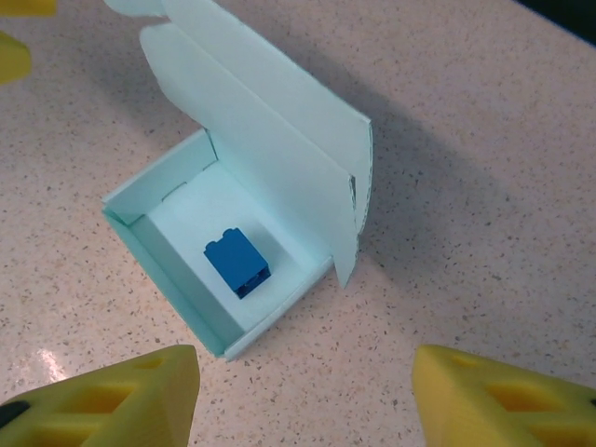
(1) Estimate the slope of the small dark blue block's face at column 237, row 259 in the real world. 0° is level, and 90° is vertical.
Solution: 2 degrees.
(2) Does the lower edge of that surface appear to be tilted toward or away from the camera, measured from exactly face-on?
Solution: Toward the camera.
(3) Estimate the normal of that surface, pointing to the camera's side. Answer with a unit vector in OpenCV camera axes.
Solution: [-0.03, -0.36, -0.93]
